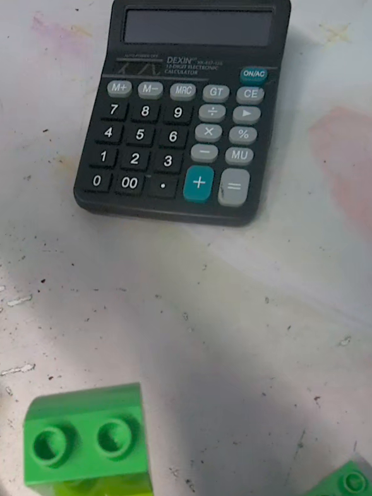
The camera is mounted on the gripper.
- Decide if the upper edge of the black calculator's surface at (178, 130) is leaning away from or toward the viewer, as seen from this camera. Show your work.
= Normal (right, down, forward): [0.02, -0.49, -0.87]
Result: Away from the viewer
